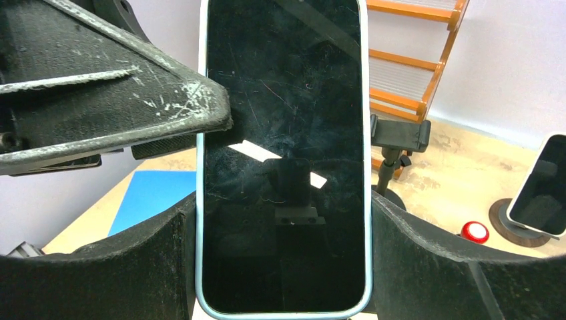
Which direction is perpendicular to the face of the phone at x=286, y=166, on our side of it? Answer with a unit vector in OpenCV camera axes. [0.01, -0.09, -1.00]
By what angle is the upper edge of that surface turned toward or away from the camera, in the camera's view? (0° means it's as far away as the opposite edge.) 4 deg away
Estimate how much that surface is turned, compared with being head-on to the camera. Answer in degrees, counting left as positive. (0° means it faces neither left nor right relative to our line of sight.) -1
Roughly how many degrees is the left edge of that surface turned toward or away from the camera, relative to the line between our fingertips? 2 deg toward
